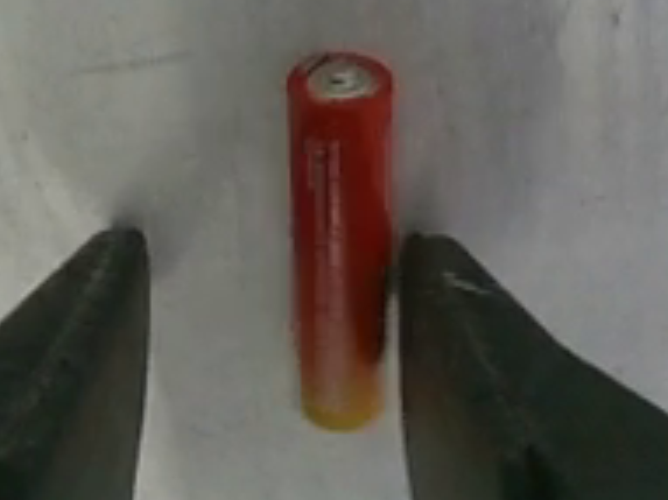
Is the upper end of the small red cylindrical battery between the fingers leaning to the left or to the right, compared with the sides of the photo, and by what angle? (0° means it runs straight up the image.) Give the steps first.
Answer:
Ends: upper [342, 54]; lower [339, 428]
Result: 0°
